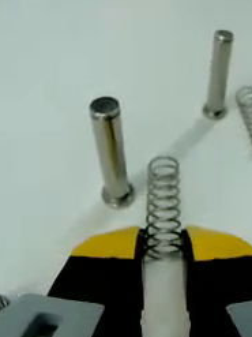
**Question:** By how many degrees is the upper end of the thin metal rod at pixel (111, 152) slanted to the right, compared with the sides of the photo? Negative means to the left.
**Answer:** -8

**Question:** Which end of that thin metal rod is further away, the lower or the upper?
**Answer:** the lower end

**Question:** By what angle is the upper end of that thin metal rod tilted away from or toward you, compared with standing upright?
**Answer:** 0 degrees

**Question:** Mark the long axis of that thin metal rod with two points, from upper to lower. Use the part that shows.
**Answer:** (104, 97) and (119, 207)

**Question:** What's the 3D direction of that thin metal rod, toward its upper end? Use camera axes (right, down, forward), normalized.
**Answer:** (-0.06, -0.65, -0.76)

